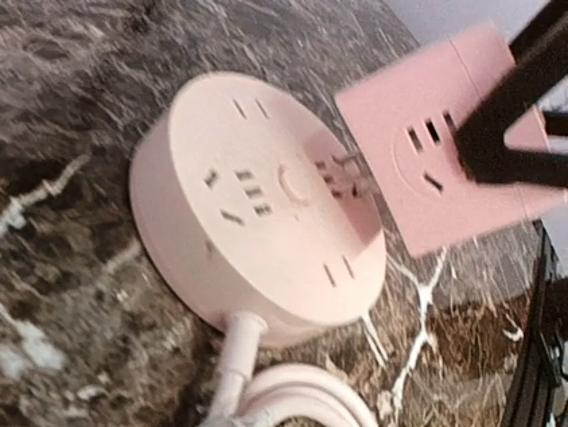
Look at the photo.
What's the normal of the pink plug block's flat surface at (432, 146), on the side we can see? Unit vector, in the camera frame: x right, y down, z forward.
[-0.30, 0.29, -0.91]
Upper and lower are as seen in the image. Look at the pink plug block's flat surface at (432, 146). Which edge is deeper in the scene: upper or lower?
The lower edge.
